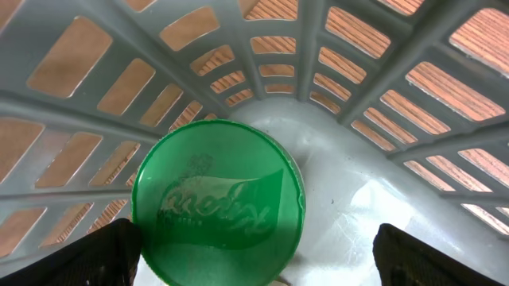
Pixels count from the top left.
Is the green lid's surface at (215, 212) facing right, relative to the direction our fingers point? no
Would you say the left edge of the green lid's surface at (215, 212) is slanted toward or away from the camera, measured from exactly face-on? away
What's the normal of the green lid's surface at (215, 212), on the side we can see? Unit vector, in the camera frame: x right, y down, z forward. (-0.14, -0.06, -0.99)
